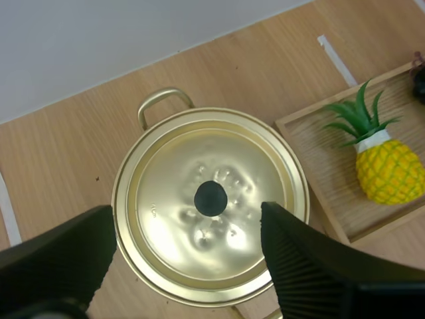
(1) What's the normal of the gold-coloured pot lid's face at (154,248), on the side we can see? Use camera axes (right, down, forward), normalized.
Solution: x=-0.01, y=-0.25, z=-0.97
